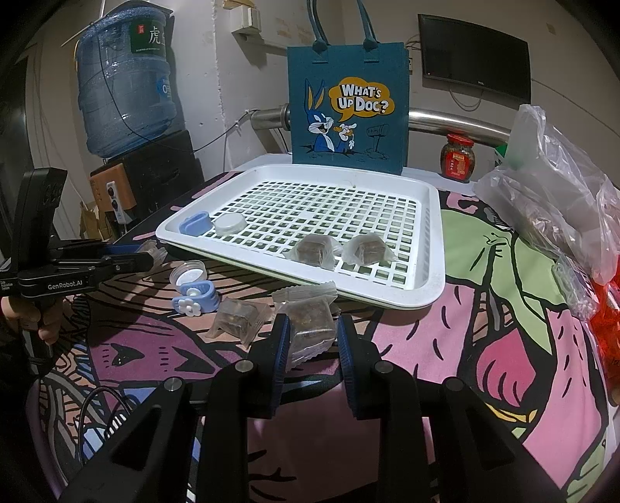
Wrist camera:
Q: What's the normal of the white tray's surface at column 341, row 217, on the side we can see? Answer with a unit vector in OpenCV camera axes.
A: [-0.06, -0.80, -0.59]
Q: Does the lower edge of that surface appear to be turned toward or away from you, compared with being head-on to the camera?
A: toward me
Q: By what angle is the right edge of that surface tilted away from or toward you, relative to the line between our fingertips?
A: toward me by 3°
